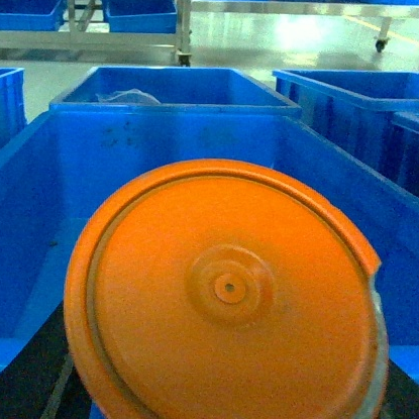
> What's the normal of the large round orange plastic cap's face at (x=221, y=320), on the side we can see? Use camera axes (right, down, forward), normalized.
(0.14, -0.16, -0.98)
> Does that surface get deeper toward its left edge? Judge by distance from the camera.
no
